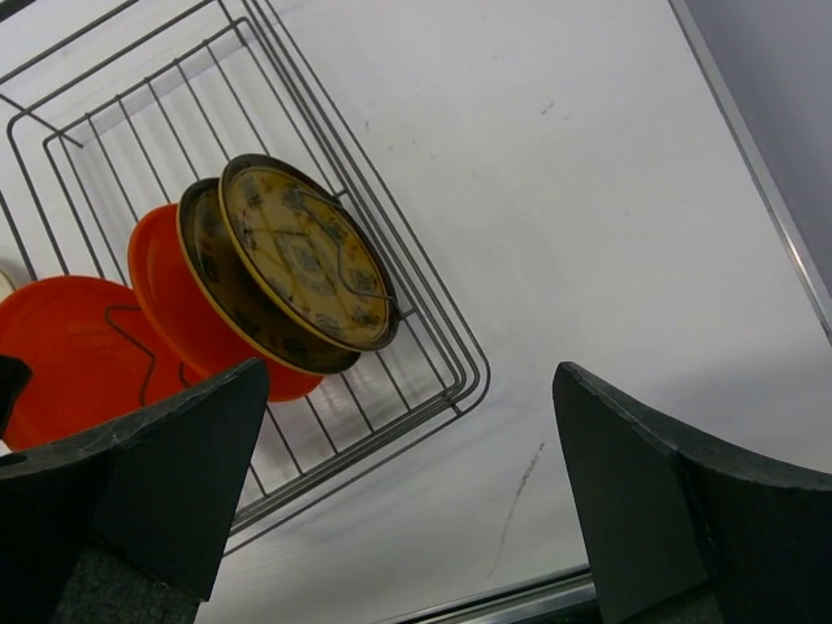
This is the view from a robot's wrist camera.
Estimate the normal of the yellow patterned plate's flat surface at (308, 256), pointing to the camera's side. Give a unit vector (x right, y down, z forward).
[0.73, -0.49, -0.48]
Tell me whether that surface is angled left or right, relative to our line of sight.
right
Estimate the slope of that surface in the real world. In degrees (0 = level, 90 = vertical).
63°
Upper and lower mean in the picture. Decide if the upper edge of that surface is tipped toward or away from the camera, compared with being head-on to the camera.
away
